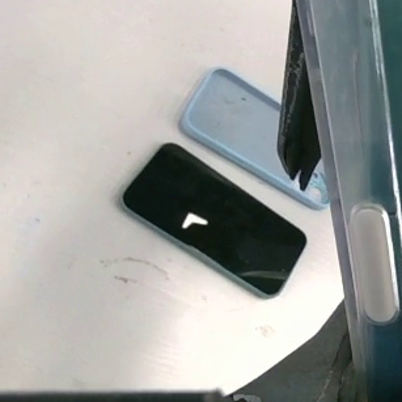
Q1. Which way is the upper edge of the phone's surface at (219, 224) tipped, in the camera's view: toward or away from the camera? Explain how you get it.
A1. Normal (right, down, forward): (0.26, -0.28, -0.93)
Result: Away from the camera

